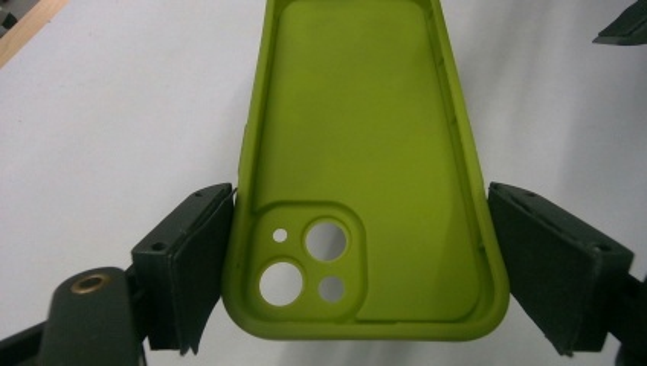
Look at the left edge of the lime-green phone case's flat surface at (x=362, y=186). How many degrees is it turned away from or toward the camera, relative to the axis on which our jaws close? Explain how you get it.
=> Normal (right, down, forward): [-0.03, -0.46, -0.89]
Line between the fingertips: [1.00, 0.00, 0.00]
Result: Away by 2 degrees
